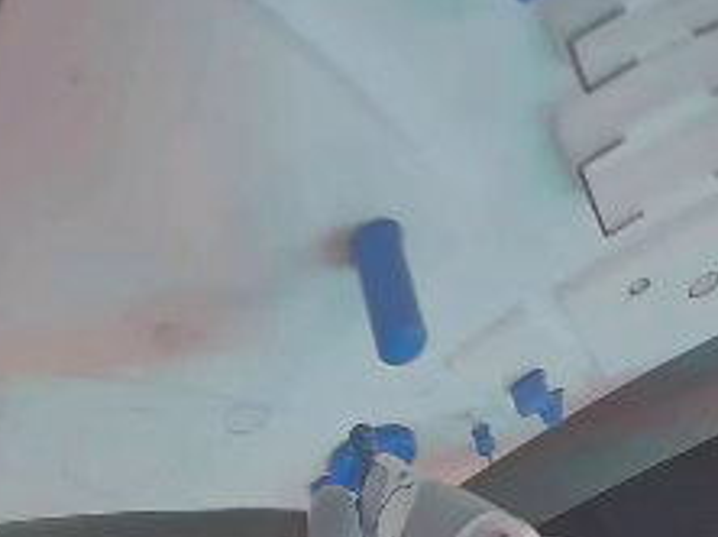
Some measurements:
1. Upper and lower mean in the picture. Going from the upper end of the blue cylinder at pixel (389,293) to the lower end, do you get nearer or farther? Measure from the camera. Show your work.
Ends: lower (408,363); upper (370,222)
Axis, upper to lower (right, down, forward): (0.21, 0.69, -0.70)
Result: nearer
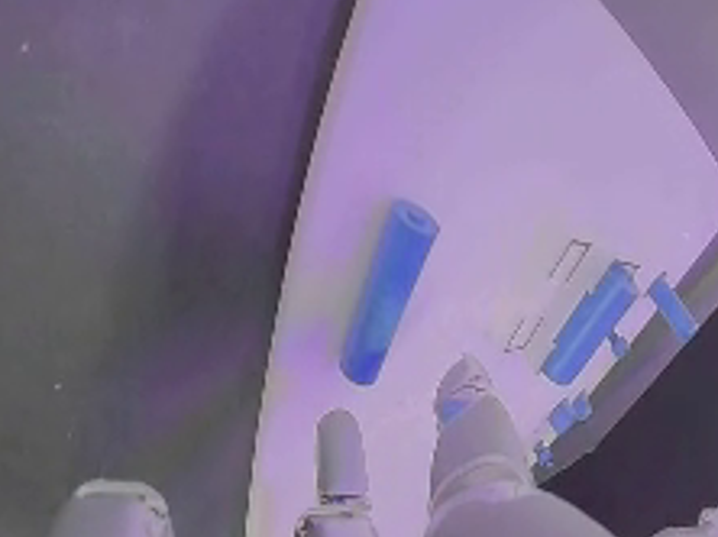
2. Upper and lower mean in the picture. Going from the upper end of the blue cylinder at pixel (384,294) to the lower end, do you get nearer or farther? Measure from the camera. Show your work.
Ends: lower (353,381); upper (419,206)
Axis, upper to lower (right, down, forward): (-0.33, 0.81, 0.49)
Result: farther
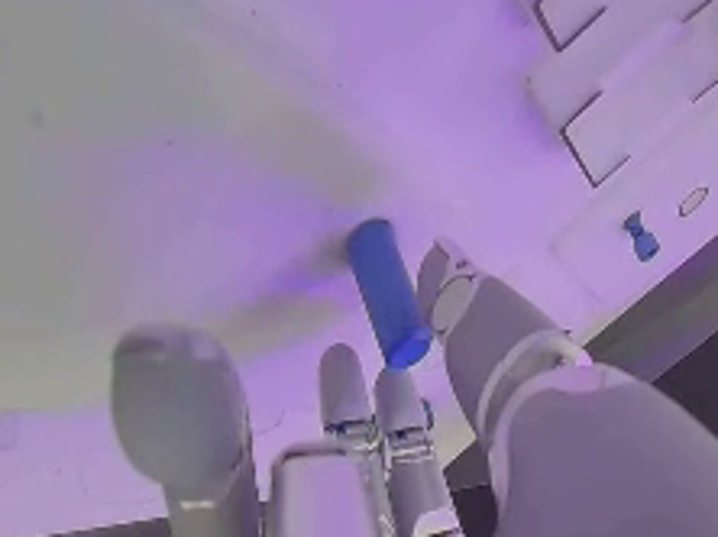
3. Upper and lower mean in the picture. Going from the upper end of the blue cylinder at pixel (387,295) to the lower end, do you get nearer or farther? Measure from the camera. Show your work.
Ends: lower (412,365); upper (362,223)
Axis, upper to lower (right, down, forward): (0.29, 0.70, -0.65)
Result: nearer
